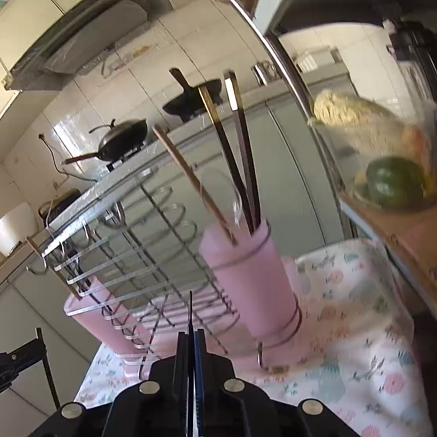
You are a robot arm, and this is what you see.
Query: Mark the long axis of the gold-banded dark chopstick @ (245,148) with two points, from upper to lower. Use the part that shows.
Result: (228,70) and (257,229)
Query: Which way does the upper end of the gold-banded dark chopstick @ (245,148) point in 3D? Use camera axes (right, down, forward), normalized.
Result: (-0.17, -0.93, -0.33)
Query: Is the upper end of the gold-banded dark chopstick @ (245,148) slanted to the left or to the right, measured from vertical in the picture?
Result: left
